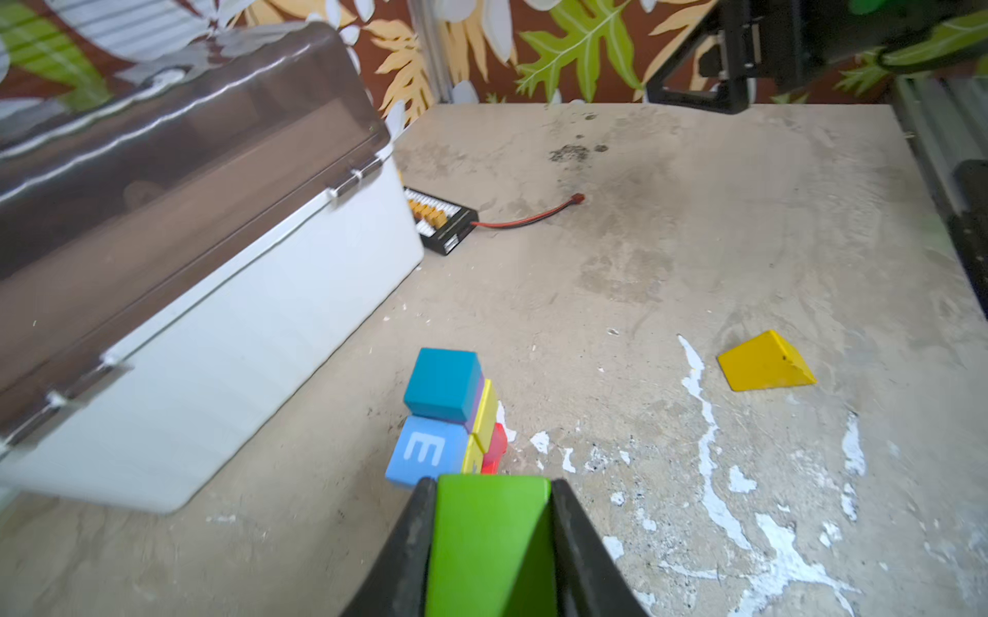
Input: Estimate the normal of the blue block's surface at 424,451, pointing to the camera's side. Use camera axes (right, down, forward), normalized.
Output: (-0.15, -0.64, -0.76)
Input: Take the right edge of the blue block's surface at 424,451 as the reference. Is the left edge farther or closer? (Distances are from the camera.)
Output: Farther
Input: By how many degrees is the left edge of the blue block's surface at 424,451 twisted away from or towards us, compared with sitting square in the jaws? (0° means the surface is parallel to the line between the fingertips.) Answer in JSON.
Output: {"direction": "away", "degrees": 9}
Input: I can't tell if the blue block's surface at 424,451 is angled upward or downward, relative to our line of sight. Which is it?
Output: Up
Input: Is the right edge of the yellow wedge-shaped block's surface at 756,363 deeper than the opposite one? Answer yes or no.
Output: No
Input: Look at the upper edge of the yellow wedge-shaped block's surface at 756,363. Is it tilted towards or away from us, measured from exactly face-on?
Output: Away
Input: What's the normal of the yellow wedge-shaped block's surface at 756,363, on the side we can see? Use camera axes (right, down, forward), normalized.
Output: (-0.82, -0.30, -0.49)
